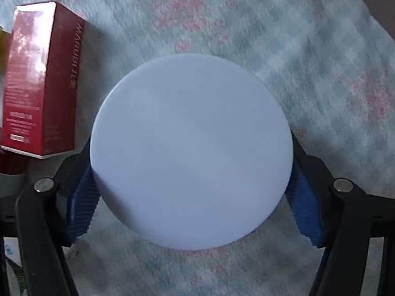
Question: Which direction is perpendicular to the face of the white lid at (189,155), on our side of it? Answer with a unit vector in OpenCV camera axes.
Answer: x=-0.02, y=0.07, z=-1.00

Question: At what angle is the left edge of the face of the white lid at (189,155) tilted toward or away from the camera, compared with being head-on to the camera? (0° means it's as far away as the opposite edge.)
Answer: Away from the camera by 3°.

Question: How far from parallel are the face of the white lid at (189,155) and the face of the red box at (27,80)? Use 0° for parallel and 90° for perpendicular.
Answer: 6°.

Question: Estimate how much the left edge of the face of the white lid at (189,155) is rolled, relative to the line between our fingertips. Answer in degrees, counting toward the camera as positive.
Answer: -2

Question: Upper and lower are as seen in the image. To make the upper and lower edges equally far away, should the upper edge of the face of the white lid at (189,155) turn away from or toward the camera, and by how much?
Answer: Turn it away from the camera by 6°.

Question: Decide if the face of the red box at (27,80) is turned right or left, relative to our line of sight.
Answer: Left.

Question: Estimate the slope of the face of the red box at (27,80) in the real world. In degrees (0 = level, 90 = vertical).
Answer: 4°.

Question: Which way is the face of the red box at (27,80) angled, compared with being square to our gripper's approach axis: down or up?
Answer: Up.

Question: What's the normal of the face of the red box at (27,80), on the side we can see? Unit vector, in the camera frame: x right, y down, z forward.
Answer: x=-0.10, y=0.13, z=-0.99

